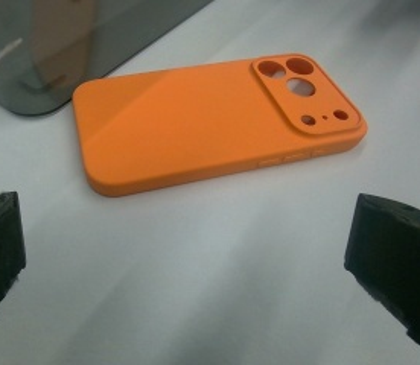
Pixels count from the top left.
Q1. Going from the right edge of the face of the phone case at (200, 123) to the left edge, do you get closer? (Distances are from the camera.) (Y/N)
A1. Y

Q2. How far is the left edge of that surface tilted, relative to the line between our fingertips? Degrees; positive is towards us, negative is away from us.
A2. 1

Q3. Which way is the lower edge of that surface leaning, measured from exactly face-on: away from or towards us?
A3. Towards.

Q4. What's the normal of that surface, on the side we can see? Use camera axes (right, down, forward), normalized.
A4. x=0.15, y=-0.56, z=-0.81

